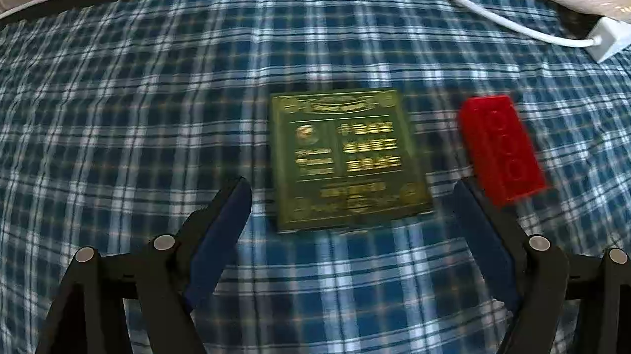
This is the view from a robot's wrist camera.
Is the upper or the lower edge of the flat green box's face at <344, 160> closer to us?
lower
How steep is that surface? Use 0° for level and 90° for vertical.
4°
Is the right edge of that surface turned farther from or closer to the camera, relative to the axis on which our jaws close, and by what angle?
farther by 4°
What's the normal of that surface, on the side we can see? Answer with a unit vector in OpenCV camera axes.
[-0.02, -0.30, -0.95]
